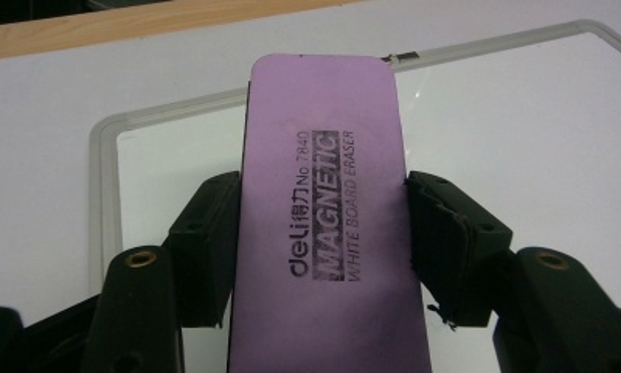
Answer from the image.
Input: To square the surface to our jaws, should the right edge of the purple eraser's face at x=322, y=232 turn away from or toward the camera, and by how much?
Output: turn it toward the camera by 1 degree
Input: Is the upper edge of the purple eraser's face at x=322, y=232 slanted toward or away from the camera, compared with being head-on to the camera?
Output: away
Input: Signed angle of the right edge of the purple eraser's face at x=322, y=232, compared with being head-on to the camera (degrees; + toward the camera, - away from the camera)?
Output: -6
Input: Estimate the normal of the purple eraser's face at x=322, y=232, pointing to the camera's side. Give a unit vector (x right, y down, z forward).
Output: x=0.07, y=-0.37, z=-0.92
